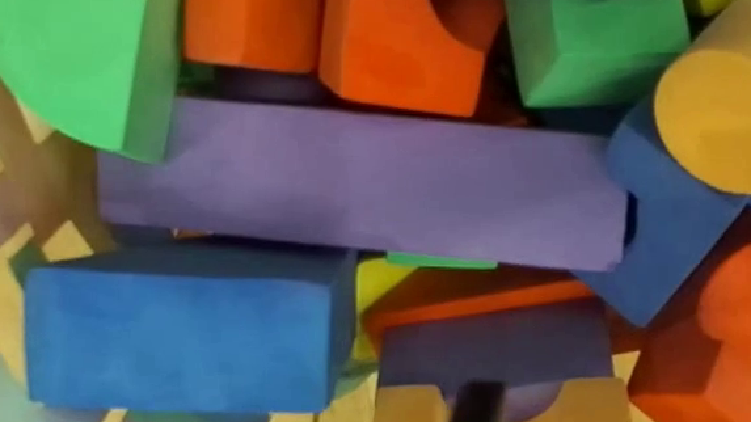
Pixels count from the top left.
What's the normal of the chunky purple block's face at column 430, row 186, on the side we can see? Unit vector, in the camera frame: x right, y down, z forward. x=-0.27, y=0.02, z=-0.96
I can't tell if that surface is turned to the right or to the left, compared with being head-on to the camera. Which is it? left
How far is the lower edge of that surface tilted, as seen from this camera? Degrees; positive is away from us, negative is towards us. 0
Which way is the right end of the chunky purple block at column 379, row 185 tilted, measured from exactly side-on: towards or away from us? towards
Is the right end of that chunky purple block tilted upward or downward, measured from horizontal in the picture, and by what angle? 6 degrees down
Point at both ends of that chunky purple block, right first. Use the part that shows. column 626, row 213 and column 99, row 153
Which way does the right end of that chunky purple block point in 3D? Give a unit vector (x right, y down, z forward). x=0.96, y=0.10, z=-0.26
